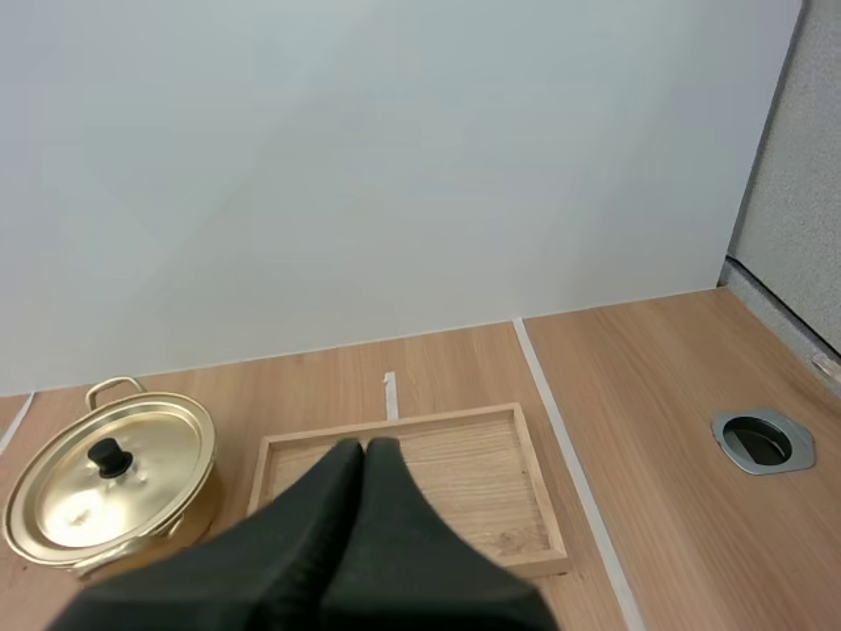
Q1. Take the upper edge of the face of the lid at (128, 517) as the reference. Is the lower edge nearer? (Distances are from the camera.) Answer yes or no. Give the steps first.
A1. Normal (right, down, forward): [-0.13, -0.78, -0.61]
Result: Yes

